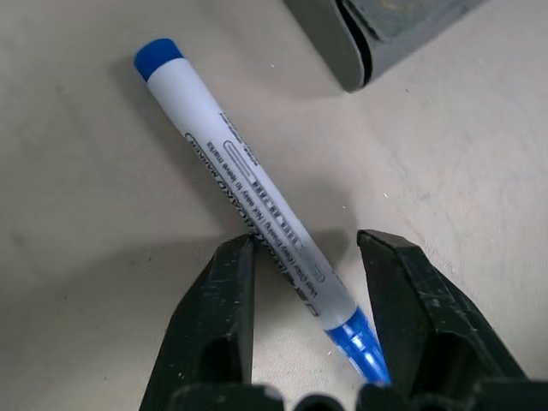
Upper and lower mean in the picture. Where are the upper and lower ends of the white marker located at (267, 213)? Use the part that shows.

(149, 43) and (387, 383)

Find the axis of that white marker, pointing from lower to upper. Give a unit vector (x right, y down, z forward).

[-0.57, -0.82, -0.09]

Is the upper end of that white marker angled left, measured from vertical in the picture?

Yes

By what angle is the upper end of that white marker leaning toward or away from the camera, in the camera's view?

7 deg toward the camera

